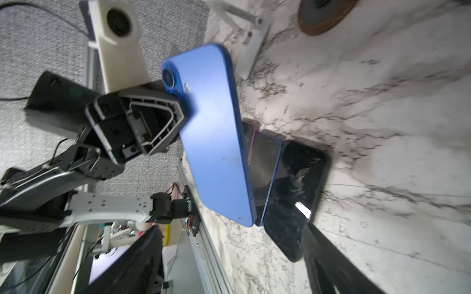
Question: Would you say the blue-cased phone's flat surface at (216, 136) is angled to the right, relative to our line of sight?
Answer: no

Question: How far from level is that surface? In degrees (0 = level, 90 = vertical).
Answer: 36°

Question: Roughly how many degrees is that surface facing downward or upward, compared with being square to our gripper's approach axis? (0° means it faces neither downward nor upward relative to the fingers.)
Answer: downward by 4°

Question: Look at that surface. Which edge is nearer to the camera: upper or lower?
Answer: the upper edge

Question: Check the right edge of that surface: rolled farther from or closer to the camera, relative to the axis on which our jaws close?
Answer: closer to the camera

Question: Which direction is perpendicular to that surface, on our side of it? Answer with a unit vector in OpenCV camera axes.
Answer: [-0.56, 0.43, -0.70]

